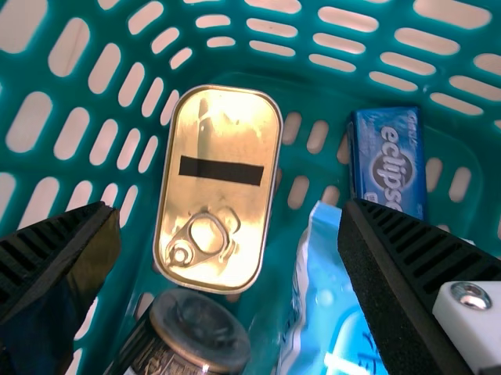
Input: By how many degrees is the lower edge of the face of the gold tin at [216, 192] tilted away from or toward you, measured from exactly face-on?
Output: 2 deg away
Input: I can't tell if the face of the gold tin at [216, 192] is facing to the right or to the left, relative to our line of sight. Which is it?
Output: left
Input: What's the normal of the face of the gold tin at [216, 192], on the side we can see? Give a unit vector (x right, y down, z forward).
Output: [-0.09, 0.02, -1.00]
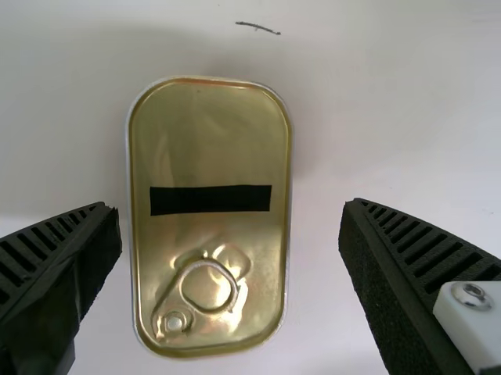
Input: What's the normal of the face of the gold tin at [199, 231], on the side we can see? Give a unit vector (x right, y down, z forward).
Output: [0.21, 0.04, -0.98]
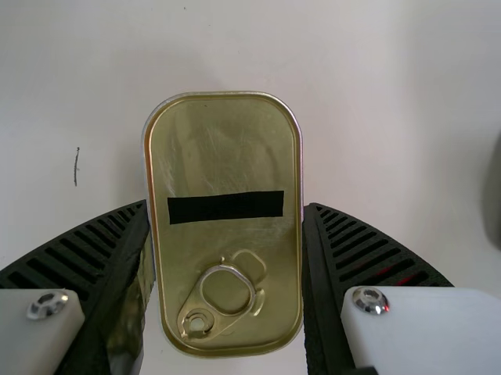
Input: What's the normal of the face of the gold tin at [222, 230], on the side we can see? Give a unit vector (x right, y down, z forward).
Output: [0.08, 0.10, -0.99]
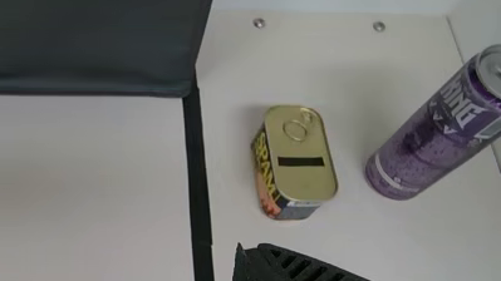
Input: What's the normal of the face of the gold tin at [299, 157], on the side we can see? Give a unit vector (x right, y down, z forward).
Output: [0.28, -0.52, -0.81]
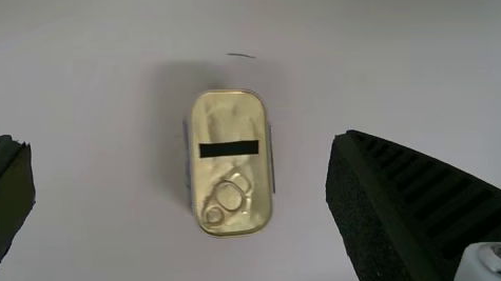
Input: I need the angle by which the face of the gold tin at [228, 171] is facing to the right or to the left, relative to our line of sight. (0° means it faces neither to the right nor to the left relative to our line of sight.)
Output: 12 deg right
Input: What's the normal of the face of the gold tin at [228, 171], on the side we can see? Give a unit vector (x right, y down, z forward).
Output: [0.27, -0.01, -0.96]
